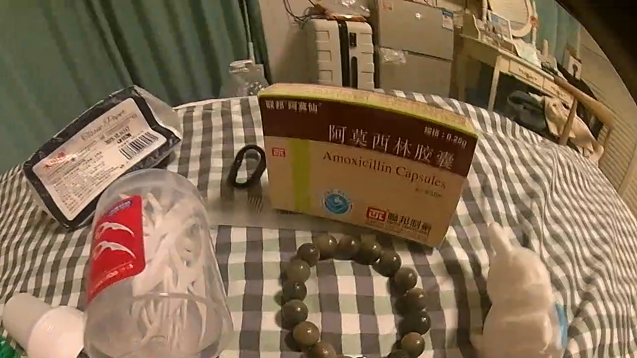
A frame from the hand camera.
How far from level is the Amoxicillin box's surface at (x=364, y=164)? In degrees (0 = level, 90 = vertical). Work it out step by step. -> Normal (right, down, forward): (-0.24, 0.47, -0.85)
Up: (0.01, -0.81, -0.59)
Result: 83 deg
